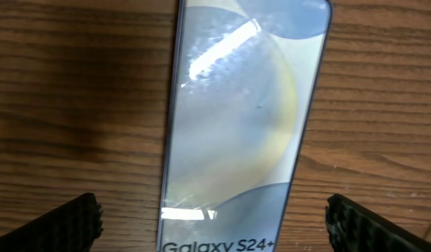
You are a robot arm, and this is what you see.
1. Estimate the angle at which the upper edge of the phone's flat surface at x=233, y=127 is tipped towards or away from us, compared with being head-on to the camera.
16° towards us.
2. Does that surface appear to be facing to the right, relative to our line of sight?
Yes.
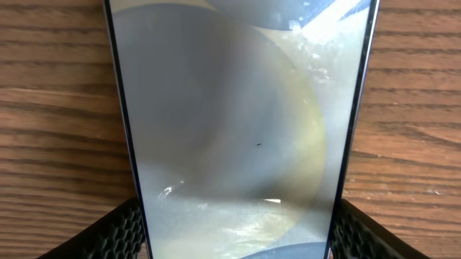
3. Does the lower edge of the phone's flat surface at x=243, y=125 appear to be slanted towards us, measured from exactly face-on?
No.
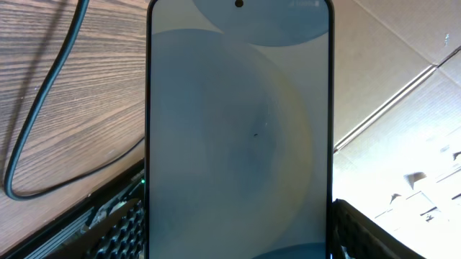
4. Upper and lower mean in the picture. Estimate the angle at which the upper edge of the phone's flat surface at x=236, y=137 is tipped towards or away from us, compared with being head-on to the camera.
6° towards us.
